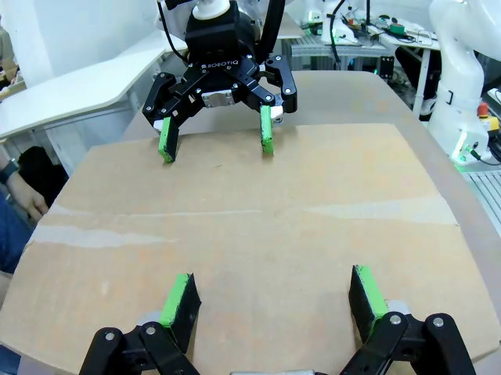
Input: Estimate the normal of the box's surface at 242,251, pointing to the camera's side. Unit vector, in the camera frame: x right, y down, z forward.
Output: [-0.09, -0.75, -0.65]
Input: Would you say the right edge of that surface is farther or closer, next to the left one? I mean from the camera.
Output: closer
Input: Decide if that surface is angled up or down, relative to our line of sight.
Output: up
